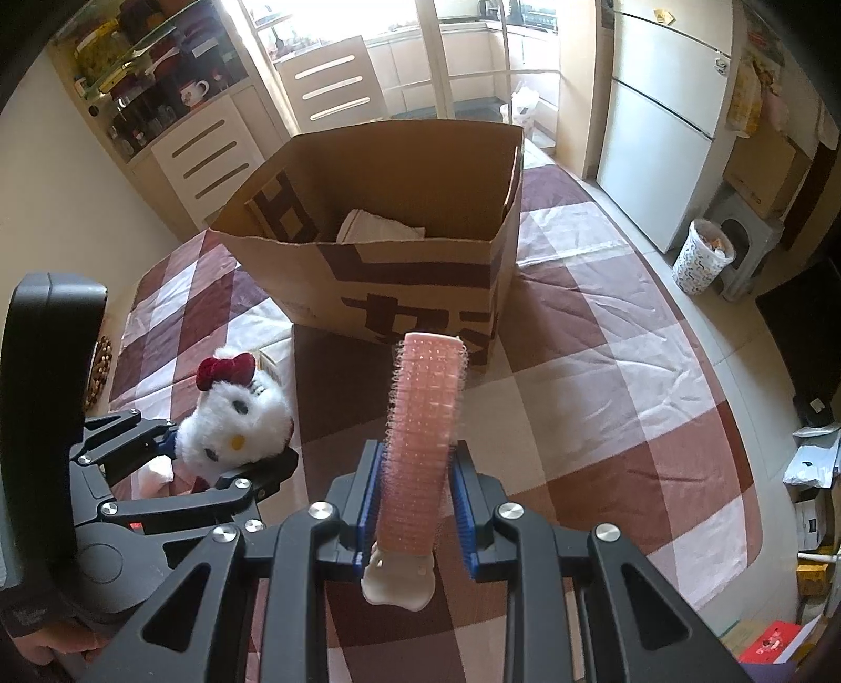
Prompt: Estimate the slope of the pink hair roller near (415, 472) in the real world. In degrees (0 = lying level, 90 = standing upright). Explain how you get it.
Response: Ends: upper (436, 334); lower (392, 608)
Axis, lower to upper (right, down, forward): (0.15, -0.97, 0.17)
Up: (-0.16, -0.46, -0.87)
Result: 16°

